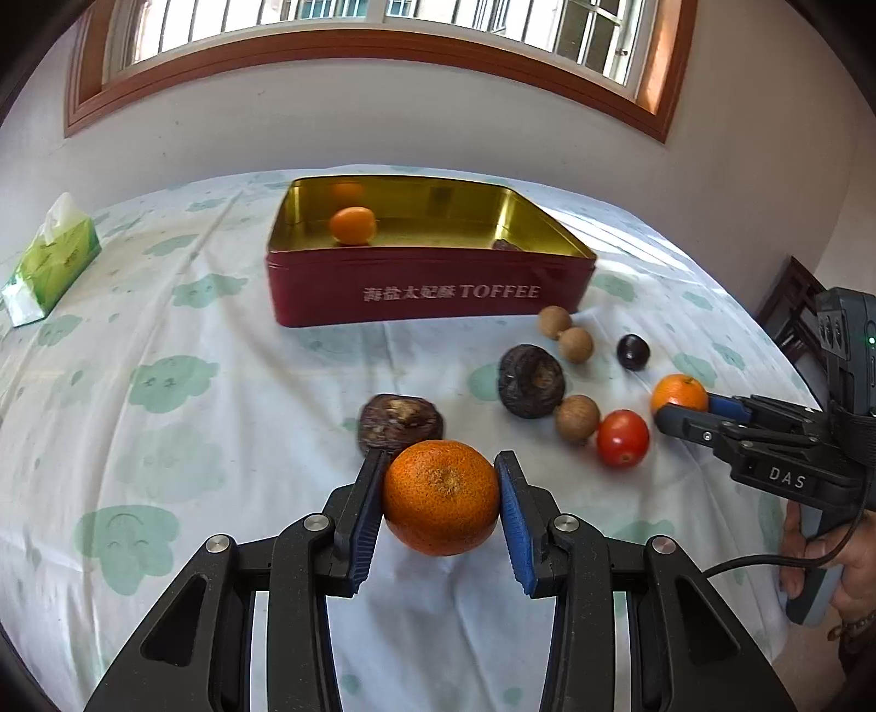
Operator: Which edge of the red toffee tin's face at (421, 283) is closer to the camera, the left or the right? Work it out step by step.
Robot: Normal (right, down, forward): (0.27, 0.66, -0.70)
Result: left
